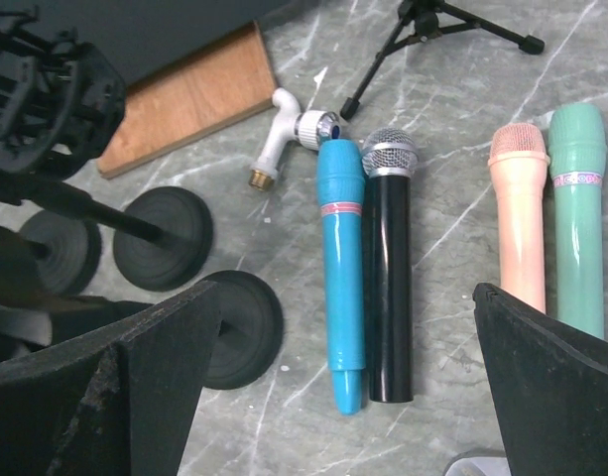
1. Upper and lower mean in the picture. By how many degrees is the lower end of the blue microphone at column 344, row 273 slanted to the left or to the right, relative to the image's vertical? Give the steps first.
Ends: lower column 350, row 414; upper column 337, row 139
Result: 3 degrees to the right
